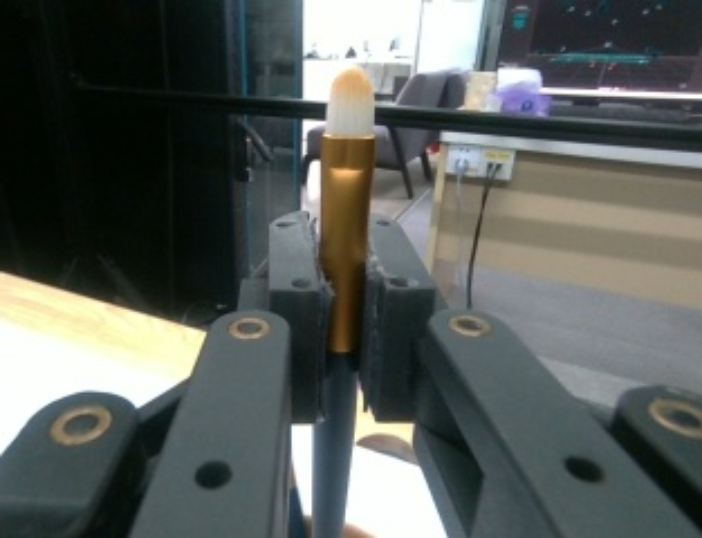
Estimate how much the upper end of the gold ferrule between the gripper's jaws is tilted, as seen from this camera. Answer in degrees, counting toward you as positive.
5
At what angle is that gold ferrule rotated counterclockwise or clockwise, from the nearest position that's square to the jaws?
CCW by 1 degree
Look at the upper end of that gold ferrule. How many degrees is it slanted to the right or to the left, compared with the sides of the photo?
0 degrees
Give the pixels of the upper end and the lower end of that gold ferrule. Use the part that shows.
(x=346, y=135) and (x=345, y=351)
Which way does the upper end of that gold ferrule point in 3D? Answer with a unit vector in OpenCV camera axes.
x=0.01, y=-0.99, z=-0.13
